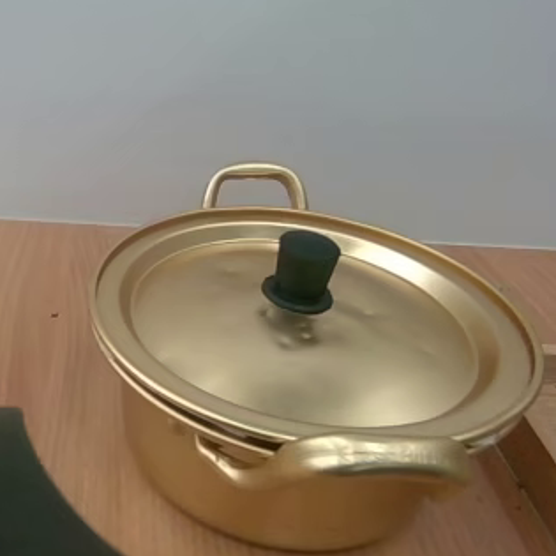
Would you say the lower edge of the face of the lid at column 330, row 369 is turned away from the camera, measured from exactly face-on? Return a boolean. False
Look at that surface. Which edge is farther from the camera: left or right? The right edge
